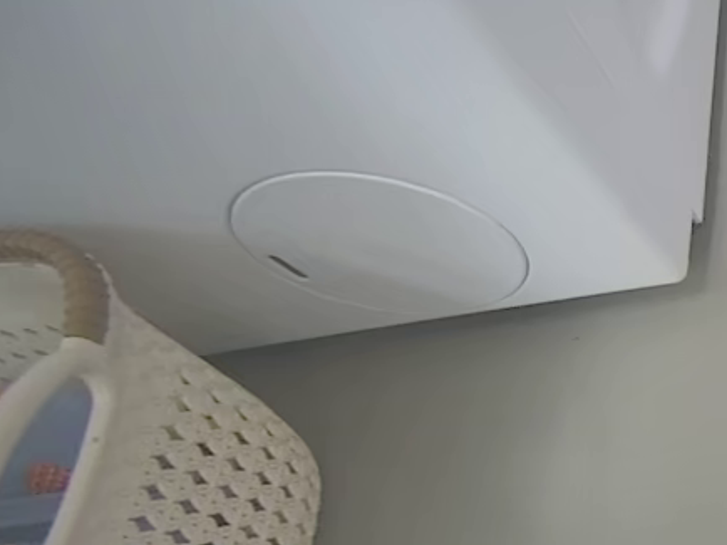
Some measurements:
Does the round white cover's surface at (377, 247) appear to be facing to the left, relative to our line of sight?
Yes.
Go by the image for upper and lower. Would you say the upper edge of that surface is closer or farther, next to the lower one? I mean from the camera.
Closer.
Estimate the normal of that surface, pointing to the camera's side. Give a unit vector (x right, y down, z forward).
x=-0.21, y=0.86, z=-0.47
